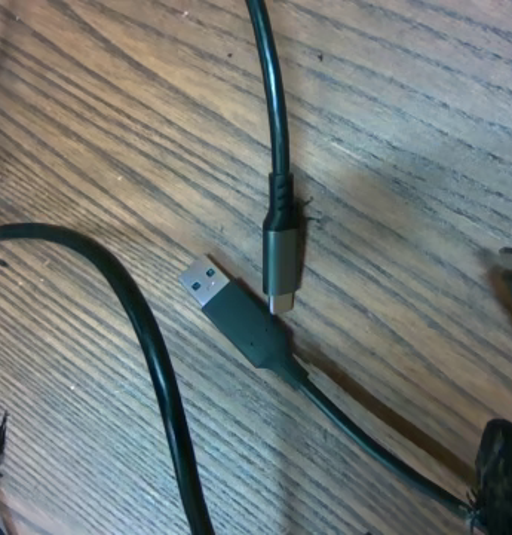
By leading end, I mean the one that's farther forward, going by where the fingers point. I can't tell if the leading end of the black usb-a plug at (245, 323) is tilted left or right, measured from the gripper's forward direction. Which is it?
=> left
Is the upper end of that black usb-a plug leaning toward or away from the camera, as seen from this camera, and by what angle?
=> away by 2°
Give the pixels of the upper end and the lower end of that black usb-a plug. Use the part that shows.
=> (189, 266) and (301, 381)
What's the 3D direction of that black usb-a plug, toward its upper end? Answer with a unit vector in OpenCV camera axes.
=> (-0.70, -0.71, 0.10)
